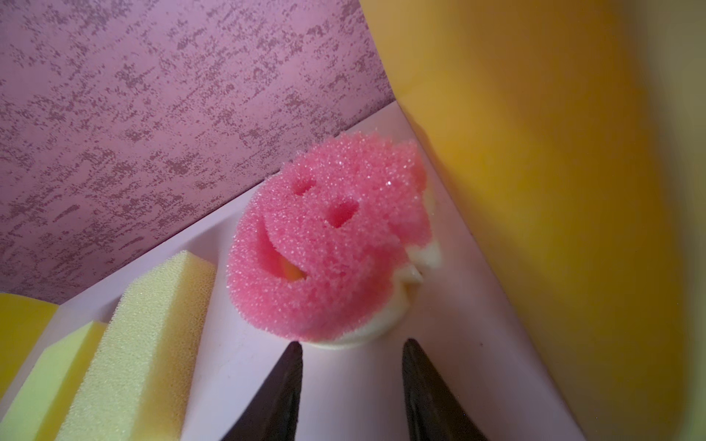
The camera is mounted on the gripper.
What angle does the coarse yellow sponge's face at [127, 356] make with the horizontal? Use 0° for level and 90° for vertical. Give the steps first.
Normal (right, down, forward): x=-0.45, y=-0.54, z=-0.71
Up: x=-0.46, y=-0.53, z=-0.71
Result: 0 deg
